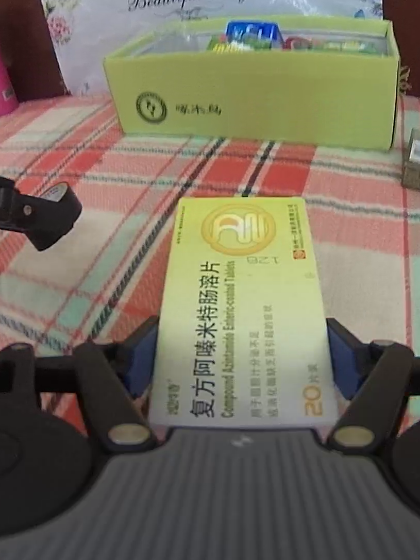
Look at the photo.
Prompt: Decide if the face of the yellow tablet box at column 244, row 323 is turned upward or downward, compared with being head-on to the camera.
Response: up

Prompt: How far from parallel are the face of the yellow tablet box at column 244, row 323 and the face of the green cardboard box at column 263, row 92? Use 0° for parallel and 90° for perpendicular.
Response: 90°

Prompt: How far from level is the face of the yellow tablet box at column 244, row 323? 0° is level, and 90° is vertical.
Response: 5°

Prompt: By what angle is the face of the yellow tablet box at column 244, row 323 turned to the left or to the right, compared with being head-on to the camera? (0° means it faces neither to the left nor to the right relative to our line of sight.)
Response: 1° left

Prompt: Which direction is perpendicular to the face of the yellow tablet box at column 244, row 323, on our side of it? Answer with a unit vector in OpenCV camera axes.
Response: x=-0.08, y=-0.61, z=-0.79

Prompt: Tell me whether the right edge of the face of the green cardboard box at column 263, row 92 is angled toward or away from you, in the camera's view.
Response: toward

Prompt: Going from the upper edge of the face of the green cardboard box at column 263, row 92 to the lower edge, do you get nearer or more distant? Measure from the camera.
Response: more distant

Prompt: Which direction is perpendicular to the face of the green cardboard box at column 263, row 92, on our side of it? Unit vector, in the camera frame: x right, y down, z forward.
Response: x=-0.35, y=0.76, z=-0.55

